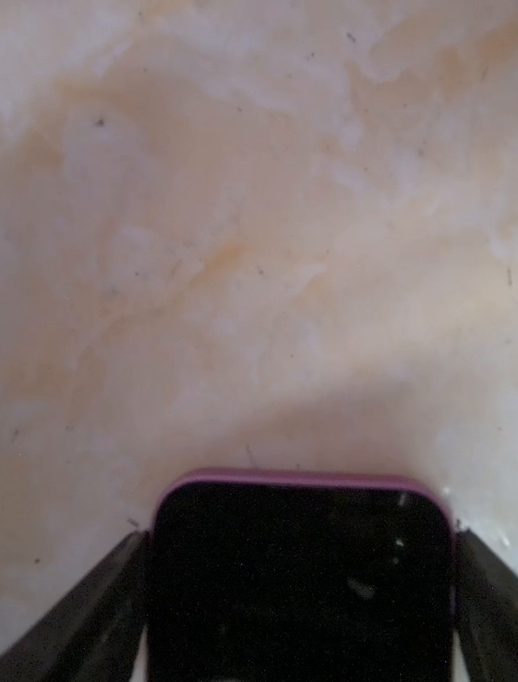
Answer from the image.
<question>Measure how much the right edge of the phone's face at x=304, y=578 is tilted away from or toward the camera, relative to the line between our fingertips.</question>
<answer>2° toward</answer>
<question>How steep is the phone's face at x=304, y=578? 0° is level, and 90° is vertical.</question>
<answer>2°</answer>
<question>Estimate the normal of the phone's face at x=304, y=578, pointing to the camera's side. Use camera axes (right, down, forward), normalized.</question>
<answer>x=-0.12, y=-0.03, z=-0.99</answer>
